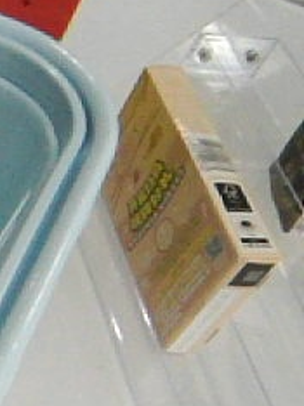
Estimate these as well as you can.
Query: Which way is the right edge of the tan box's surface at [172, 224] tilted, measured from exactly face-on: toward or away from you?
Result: Toward.
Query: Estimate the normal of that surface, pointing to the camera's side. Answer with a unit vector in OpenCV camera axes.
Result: x=-0.85, y=-0.06, z=-0.52
